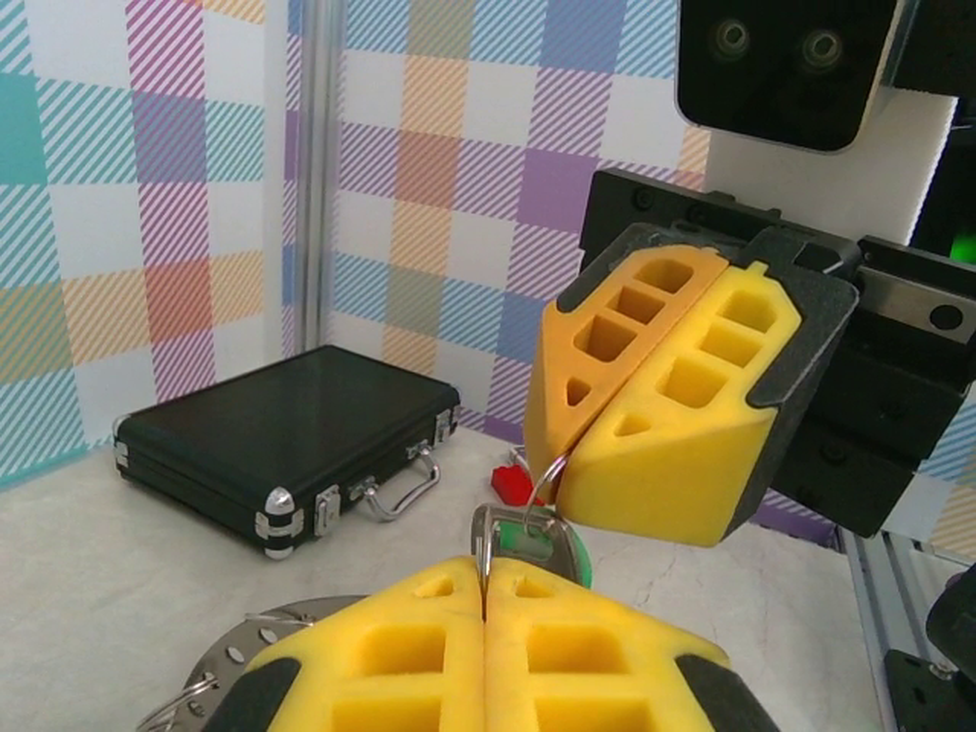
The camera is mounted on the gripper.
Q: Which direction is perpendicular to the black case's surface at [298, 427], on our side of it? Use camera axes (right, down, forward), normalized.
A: x=0.15, y=-0.92, z=-0.36
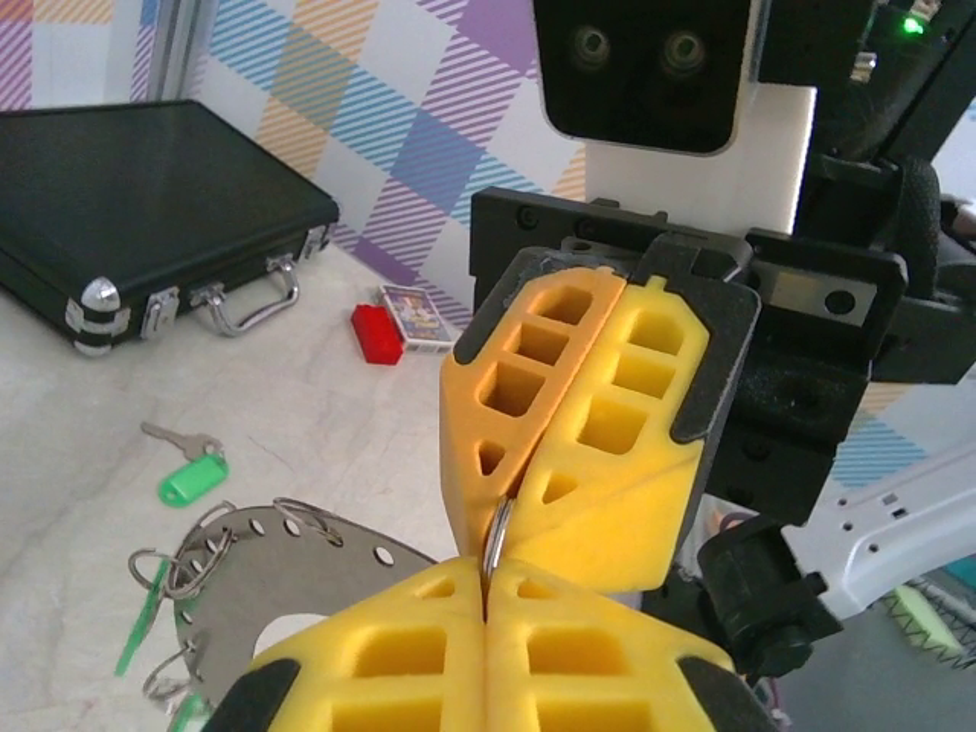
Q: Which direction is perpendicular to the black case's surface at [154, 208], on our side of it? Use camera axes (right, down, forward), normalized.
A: x=0.49, y=-0.69, z=-0.53
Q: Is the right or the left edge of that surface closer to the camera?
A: Left.
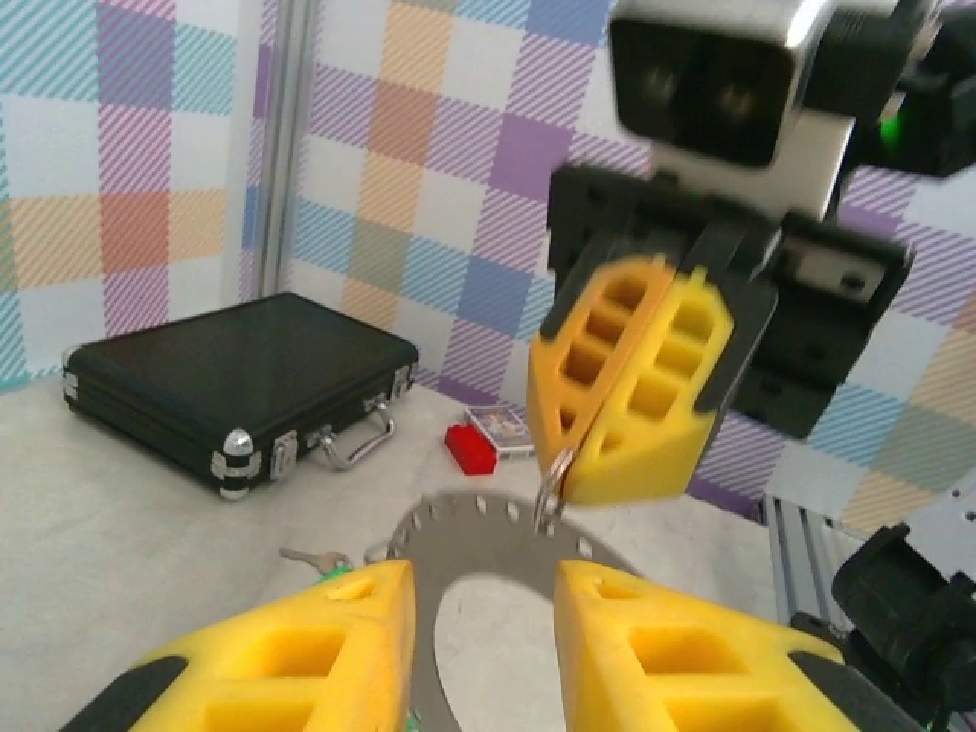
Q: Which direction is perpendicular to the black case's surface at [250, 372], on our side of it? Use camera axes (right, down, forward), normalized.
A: x=0.25, y=-0.88, z=-0.39
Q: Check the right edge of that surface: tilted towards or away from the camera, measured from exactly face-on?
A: Away.
